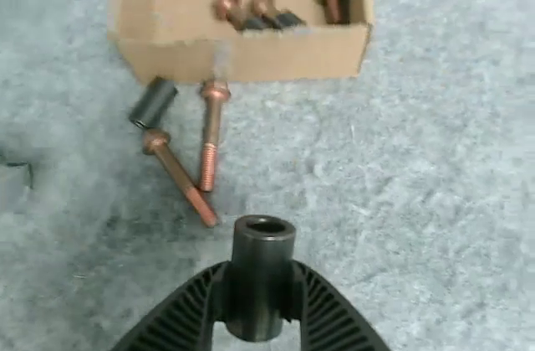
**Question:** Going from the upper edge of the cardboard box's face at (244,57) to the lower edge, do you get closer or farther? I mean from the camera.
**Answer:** Farther

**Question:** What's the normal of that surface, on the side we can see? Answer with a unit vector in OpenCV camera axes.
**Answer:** [0.02, 0.96, -0.29]

